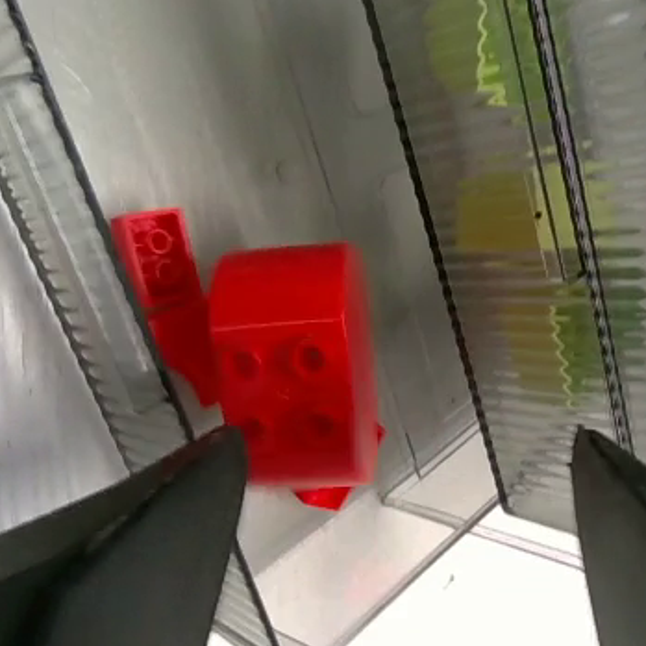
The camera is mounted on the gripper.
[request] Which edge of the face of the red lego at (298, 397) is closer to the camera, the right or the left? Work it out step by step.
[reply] Normal (right, down, forward): (-0.13, 0.23, -0.97)
Result: the right edge
